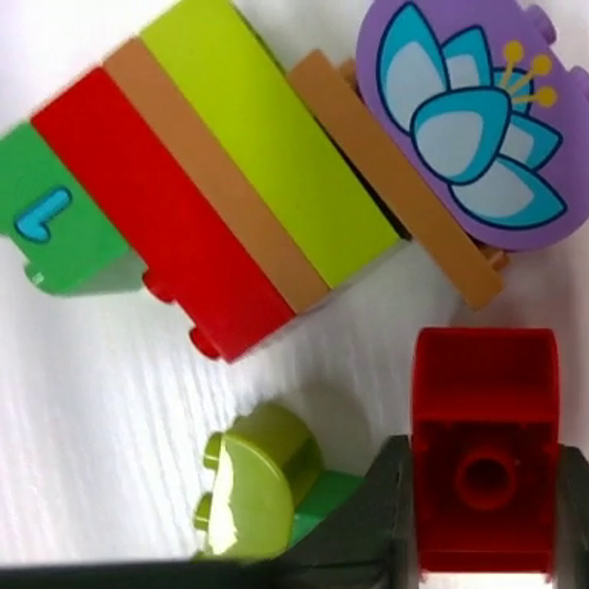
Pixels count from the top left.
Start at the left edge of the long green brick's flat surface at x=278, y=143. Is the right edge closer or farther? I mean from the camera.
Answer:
closer
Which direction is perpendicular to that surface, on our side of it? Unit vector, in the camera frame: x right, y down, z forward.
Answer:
(-0.25, 0.04, -0.97)
